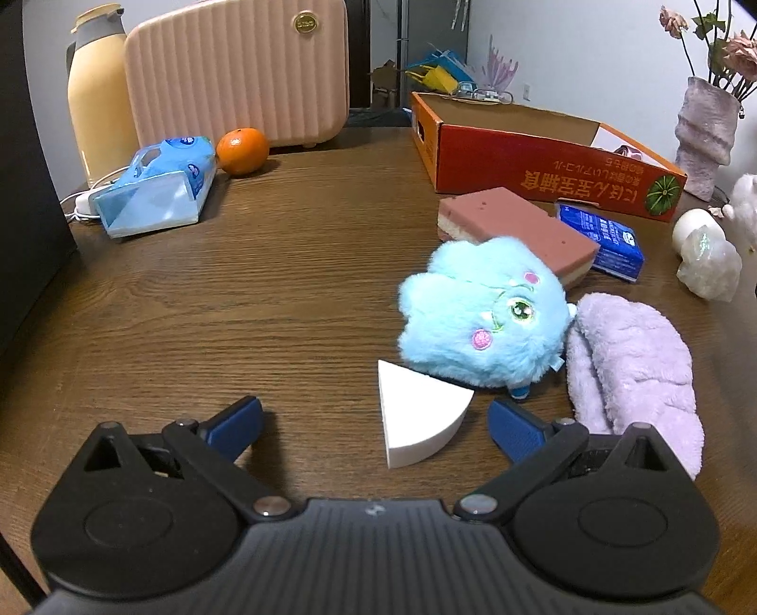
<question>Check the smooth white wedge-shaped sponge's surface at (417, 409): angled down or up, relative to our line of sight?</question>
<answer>up</answer>
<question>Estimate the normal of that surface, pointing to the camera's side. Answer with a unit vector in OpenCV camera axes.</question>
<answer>[0.03, -0.73, -0.68]</answer>
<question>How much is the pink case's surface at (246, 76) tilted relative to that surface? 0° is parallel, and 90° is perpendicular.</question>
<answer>89 deg</answer>
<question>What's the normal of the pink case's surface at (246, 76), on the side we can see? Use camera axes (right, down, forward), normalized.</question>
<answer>[0.09, 0.67, -0.73]</answer>
